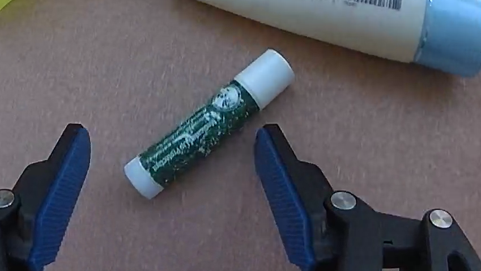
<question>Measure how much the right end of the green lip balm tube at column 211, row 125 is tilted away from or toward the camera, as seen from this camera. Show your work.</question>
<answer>Ends: right column 285, row 59; left column 133, row 187
Axis, left to right (right, down, forward): x=0.75, y=-0.65, z=0.11
Result: 4° away</answer>
